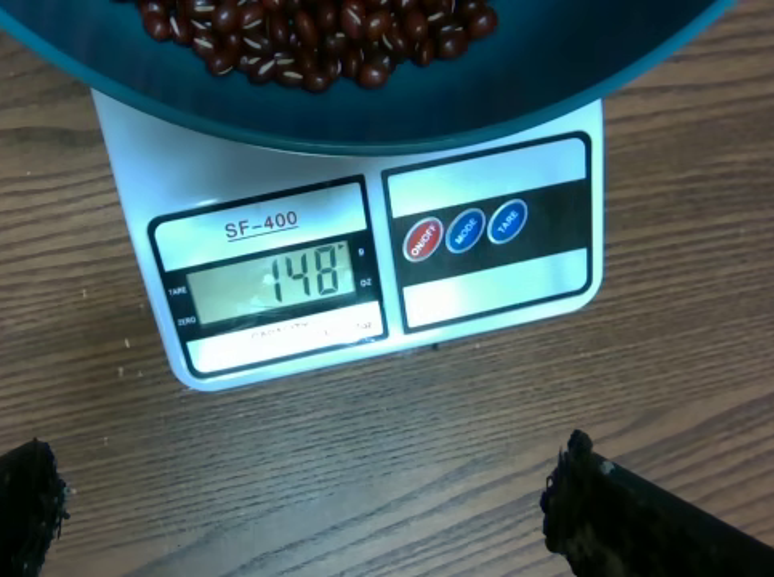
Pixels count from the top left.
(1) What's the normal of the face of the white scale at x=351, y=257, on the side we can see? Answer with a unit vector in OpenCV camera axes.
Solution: x=0.22, y=0.30, z=-0.93
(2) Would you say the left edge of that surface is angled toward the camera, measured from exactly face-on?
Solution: Yep
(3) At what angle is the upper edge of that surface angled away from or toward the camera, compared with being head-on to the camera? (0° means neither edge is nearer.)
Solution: 14 degrees toward
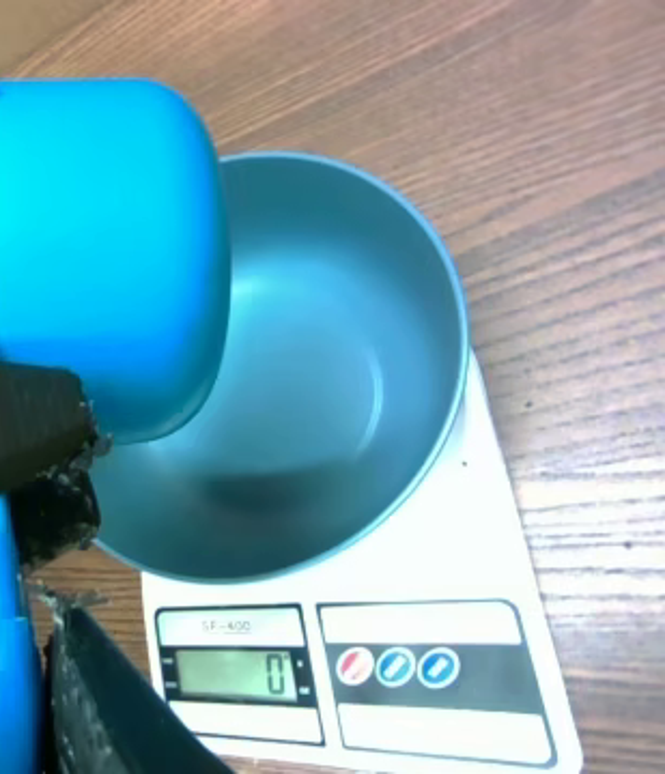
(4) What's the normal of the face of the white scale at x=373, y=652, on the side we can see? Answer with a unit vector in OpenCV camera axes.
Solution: x=-0.22, y=-0.18, z=-0.96
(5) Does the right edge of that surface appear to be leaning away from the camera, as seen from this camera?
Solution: Nope
